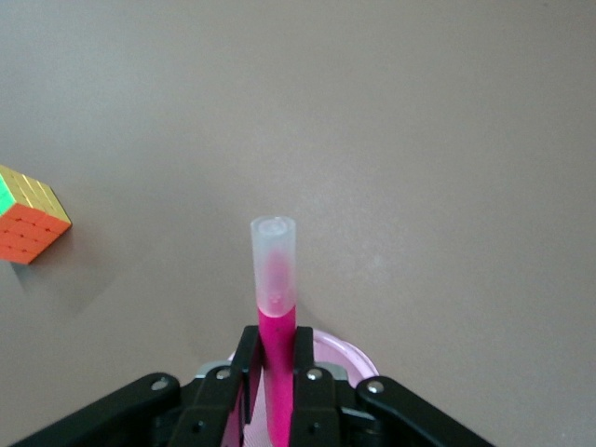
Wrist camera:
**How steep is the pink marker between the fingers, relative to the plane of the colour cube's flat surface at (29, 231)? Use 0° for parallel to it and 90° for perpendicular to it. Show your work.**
Ends: upper (274, 216); lower (280, 446)
Axis, lower to upper (right, down, forward): (0.00, -0.95, -0.32)
Other normal: (0.63, 0.66, -0.40)
Result: 30°

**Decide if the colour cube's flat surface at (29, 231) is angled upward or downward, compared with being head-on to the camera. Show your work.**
Normal (right, down, forward): (0.63, 0.66, -0.40)
Result: down

